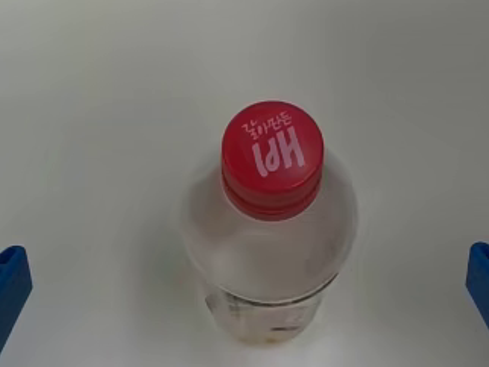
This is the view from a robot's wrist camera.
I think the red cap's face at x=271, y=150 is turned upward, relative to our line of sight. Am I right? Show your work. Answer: Normal (right, down, forward): (-0.02, -0.32, -0.95)
Result: Yes.
